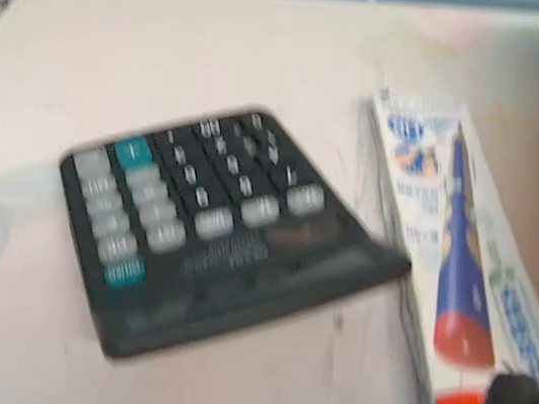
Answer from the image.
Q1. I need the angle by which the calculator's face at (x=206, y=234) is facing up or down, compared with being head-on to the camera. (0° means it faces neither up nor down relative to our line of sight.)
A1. 50 degrees up

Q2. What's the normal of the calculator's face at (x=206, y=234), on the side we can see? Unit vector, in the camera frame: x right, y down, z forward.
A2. x=-0.01, y=-0.79, z=-0.61

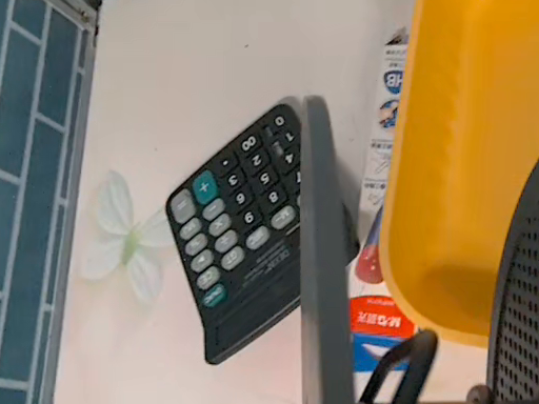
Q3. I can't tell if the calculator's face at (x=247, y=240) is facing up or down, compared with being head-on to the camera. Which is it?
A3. up

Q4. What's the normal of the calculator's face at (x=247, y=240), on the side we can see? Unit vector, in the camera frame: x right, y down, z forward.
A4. x=-0.53, y=-0.39, z=-0.76

